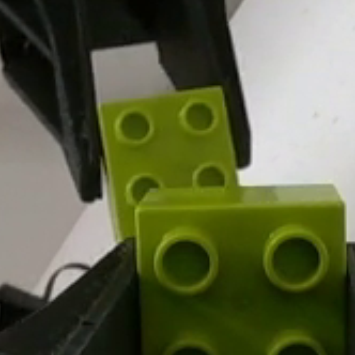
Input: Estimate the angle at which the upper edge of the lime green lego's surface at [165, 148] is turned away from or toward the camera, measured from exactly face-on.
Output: away by 15 deg
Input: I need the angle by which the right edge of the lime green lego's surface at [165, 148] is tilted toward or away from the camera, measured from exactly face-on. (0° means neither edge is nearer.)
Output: away by 3 deg
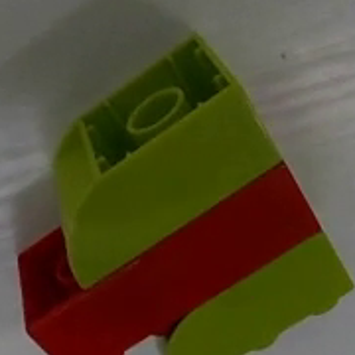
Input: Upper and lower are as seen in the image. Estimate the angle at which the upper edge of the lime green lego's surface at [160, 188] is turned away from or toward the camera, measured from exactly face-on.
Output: toward by 26 deg
